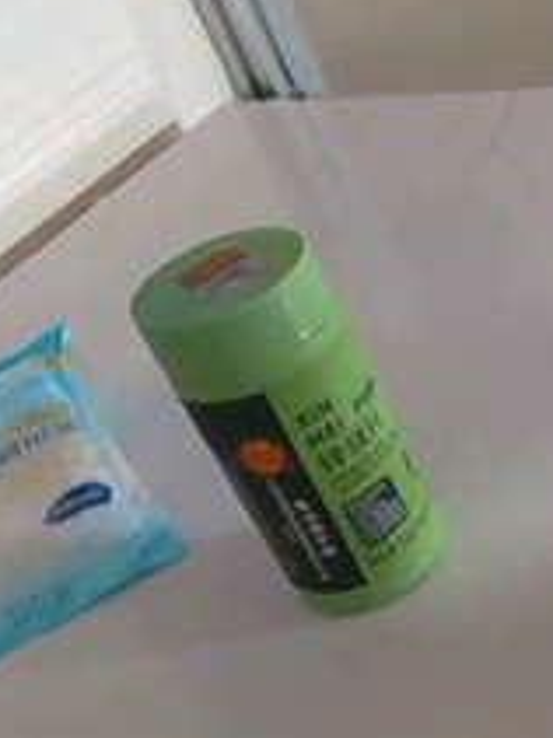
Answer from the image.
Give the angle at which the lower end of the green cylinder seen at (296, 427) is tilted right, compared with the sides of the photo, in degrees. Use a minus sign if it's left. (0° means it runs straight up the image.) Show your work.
Ends: lower (391, 599); upper (197, 247)
Result: 29

